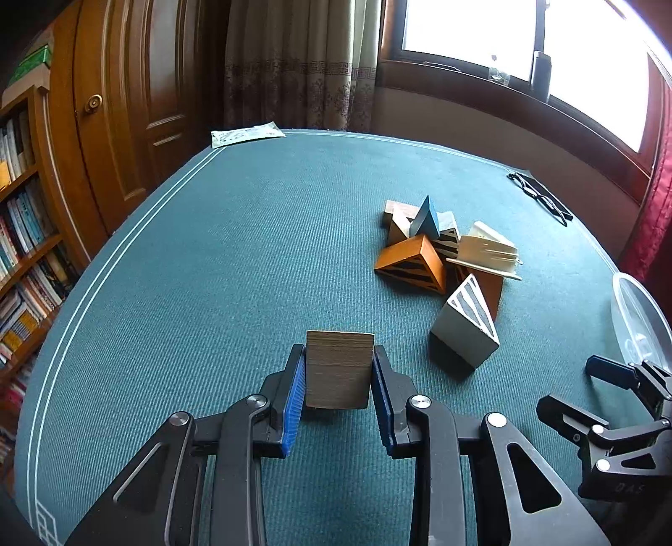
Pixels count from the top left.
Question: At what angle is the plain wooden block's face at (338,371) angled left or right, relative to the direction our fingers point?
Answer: Left by 3 degrees

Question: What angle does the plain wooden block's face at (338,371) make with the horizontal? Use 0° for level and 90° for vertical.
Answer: 48 degrees

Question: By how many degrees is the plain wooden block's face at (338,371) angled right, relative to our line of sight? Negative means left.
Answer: -2

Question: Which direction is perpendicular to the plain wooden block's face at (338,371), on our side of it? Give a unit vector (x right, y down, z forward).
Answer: x=-0.05, y=0.02, z=-1.00

